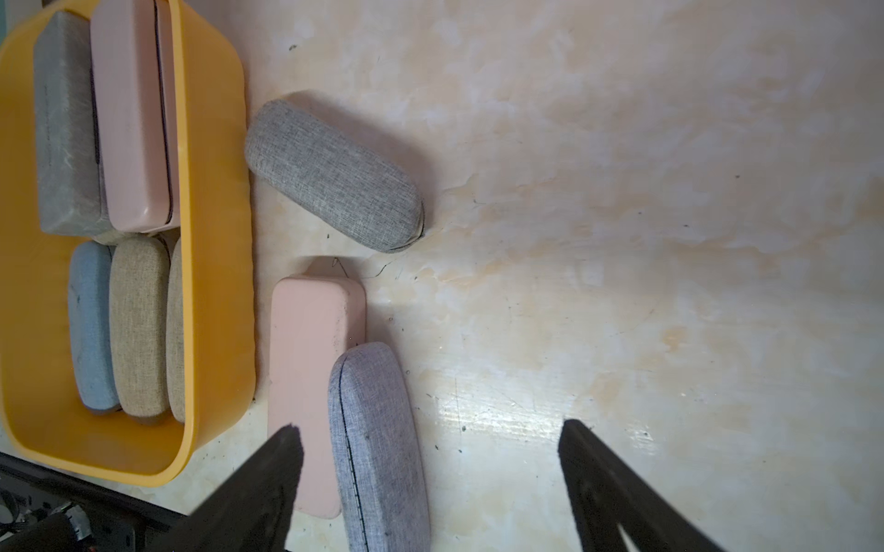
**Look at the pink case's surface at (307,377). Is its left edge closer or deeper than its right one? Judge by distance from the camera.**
Deeper.

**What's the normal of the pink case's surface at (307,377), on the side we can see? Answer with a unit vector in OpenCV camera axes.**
x=-0.26, y=0.02, z=-0.97

